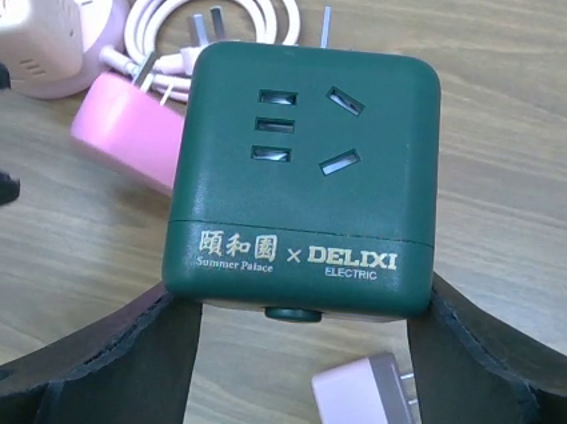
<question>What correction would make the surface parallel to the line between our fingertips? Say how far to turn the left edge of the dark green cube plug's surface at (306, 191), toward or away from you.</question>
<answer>Turn it 2° away from me</answer>
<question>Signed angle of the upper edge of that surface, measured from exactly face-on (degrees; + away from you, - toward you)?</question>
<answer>14</answer>
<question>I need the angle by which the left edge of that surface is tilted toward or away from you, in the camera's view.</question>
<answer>1° away</answer>
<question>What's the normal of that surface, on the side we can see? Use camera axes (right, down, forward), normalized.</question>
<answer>[-0.05, -0.21, -0.98]</answer>
